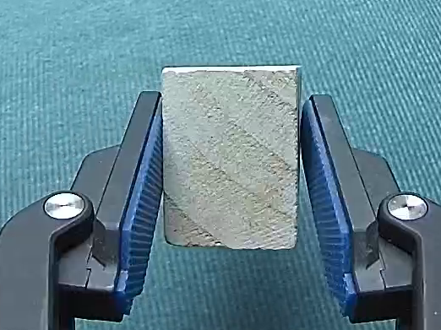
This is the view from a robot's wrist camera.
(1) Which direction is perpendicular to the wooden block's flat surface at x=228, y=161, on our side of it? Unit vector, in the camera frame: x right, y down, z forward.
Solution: x=-0.17, y=0.07, z=-0.98
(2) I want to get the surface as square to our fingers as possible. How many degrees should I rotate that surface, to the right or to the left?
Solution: turn it right by 11°
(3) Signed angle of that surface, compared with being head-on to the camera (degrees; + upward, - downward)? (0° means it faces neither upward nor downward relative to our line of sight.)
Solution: -4
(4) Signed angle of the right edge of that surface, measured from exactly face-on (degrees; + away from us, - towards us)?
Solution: -9
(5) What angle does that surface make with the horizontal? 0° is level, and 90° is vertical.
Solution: 27°
